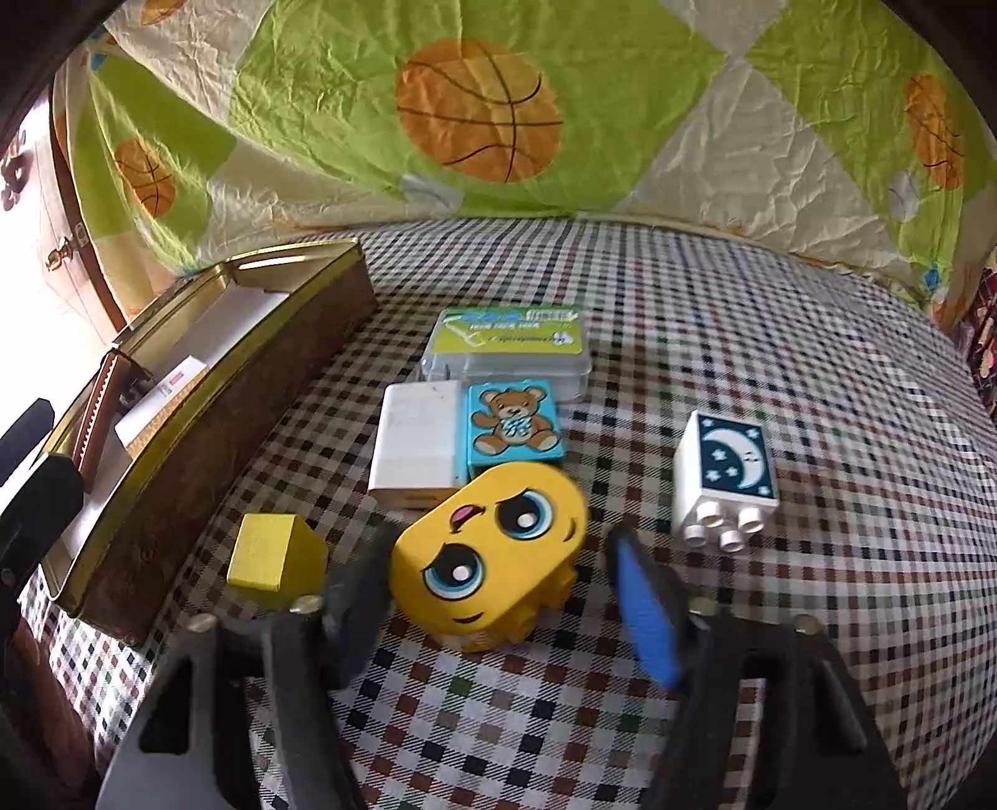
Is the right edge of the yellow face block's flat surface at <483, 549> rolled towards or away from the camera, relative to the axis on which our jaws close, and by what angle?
4° towards

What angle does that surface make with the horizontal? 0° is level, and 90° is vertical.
6°

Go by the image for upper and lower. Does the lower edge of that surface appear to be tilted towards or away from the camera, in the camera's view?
Towards

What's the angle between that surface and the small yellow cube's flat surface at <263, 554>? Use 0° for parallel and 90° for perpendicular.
7°

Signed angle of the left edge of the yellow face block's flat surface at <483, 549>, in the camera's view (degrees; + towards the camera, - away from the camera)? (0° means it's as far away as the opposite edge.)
-6

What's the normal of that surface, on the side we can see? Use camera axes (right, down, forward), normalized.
(-0.07, -0.63, -0.77)

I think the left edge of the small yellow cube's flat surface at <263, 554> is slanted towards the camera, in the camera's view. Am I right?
No

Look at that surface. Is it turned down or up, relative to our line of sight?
Up

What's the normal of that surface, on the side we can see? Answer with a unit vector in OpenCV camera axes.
(-0.10, -0.72, -0.69)

